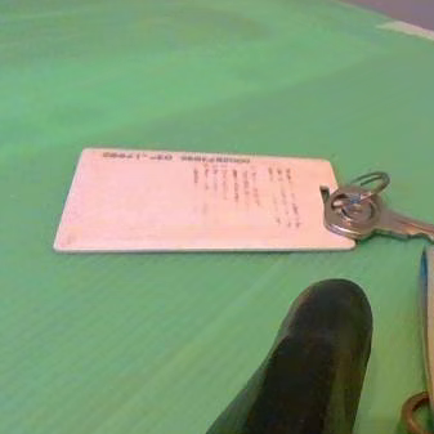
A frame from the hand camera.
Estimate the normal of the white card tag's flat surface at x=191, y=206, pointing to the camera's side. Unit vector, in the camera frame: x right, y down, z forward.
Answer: x=-0.07, y=-0.83, z=-0.56
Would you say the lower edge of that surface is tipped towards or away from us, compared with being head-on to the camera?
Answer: towards
